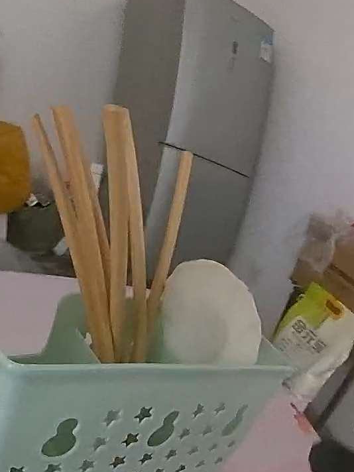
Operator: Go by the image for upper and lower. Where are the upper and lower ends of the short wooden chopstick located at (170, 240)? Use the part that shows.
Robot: (187, 151) and (145, 329)
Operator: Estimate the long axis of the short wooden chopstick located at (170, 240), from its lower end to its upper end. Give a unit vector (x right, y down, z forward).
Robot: [0.26, -0.91, 0.33]
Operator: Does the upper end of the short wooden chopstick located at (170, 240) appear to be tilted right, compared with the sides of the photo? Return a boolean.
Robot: true
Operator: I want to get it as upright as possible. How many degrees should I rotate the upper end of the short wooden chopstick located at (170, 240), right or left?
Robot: turn it right by 4 degrees
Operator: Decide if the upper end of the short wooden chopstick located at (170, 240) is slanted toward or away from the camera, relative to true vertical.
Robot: away
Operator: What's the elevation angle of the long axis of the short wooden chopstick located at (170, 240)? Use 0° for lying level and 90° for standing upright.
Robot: 61 degrees
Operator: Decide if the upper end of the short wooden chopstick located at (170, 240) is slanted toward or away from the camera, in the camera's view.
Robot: away
